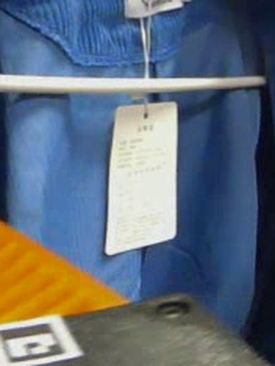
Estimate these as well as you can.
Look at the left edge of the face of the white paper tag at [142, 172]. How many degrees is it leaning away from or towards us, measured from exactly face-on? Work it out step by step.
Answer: Normal (right, down, forward): [0.64, 0.19, -0.74]
Result: towards us by 41°
